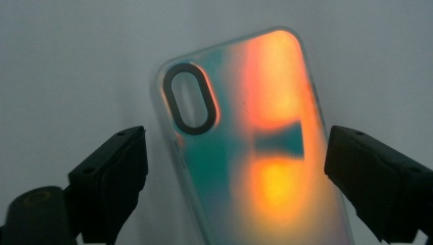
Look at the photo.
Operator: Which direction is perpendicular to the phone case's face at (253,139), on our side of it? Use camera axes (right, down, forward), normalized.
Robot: (0.13, 0.10, -0.99)
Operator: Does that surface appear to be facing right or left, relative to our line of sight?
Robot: Right
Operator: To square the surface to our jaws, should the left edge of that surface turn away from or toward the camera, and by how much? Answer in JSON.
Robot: {"turn": "away", "degrees": 7}
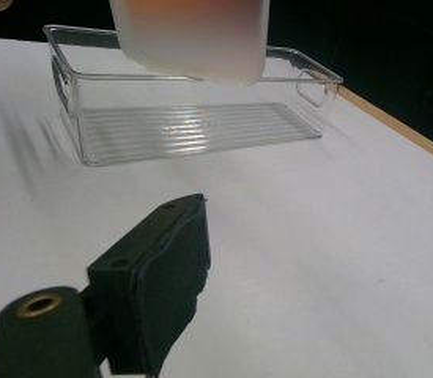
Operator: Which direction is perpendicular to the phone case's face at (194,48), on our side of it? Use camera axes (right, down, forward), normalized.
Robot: (-0.35, 0.63, -0.69)
